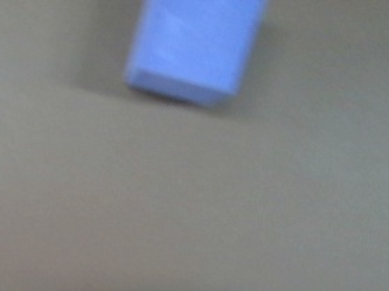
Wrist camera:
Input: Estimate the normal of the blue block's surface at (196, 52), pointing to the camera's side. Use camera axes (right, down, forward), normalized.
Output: [0.23, -0.01, -0.97]
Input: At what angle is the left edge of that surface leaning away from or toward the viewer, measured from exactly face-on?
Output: 13 degrees toward
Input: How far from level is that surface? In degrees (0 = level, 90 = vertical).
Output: 1 degree
